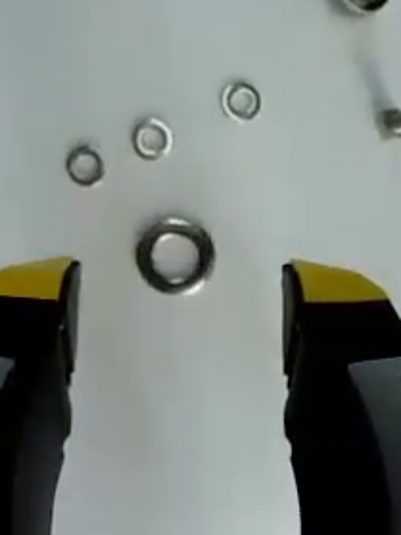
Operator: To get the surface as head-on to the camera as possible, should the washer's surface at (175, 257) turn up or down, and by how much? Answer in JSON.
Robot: {"turn": "up", "degrees": 7}
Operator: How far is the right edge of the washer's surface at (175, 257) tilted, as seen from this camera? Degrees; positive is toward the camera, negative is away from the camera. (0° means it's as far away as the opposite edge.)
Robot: 0
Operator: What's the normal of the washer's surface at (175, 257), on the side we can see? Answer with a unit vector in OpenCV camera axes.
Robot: (0.05, 0.14, -0.99)
